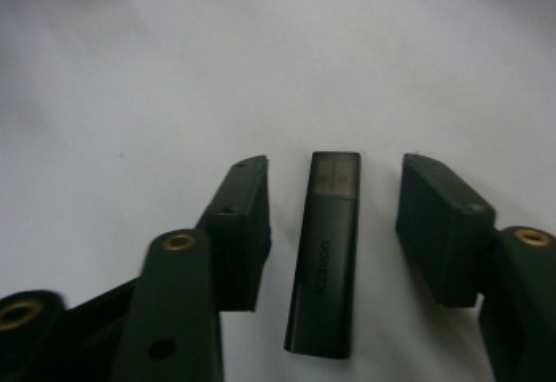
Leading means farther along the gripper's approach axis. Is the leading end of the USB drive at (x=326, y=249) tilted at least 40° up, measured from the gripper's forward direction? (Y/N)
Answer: Y
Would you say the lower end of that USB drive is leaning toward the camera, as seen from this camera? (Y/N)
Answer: Y
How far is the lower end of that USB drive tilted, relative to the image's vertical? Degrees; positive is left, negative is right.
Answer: 6
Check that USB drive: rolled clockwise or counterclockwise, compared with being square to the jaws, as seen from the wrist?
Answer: clockwise
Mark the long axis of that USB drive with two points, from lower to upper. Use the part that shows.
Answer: (x=316, y=356) and (x=336, y=151)
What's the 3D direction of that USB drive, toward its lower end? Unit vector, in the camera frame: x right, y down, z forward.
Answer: [-0.15, 0.93, -0.34]
